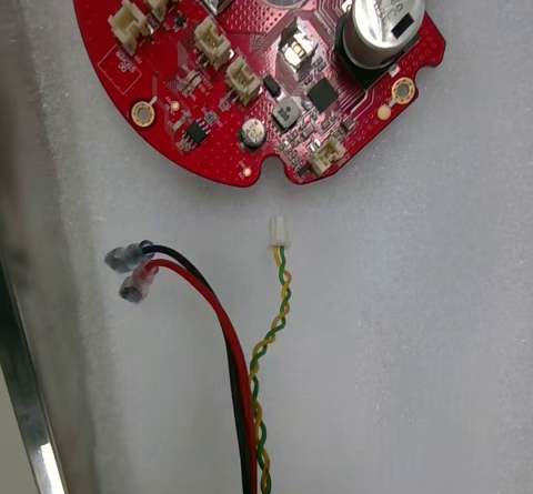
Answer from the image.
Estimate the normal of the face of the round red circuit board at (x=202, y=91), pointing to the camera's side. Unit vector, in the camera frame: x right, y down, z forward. x=0.02, y=0.07, z=-1.00
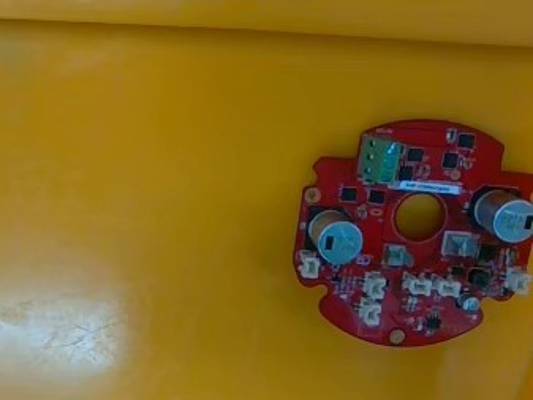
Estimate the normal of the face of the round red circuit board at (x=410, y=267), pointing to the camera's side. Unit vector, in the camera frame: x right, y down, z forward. x=0.18, y=0.25, z=-0.95
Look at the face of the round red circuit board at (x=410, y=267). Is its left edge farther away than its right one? no
